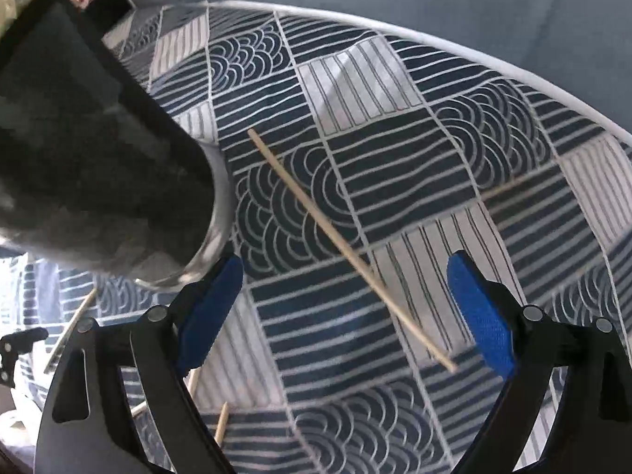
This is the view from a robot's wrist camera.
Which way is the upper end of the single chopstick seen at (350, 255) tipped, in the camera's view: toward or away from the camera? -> away from the camera
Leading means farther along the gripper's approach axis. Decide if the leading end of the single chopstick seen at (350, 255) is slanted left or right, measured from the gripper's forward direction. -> left
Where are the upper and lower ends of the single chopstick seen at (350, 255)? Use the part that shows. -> (249, 129) and (456, 372)
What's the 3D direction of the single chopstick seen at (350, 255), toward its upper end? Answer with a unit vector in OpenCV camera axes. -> (-0.60, -0.75, 0.26)
